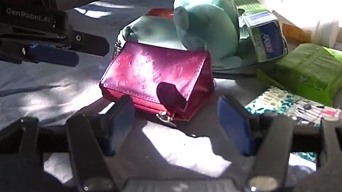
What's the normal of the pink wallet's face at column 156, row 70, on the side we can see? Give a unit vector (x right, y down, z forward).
(-0.34, -0.40, -0.85)
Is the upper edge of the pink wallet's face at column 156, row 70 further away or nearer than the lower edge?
further away
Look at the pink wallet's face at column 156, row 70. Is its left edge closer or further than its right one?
further
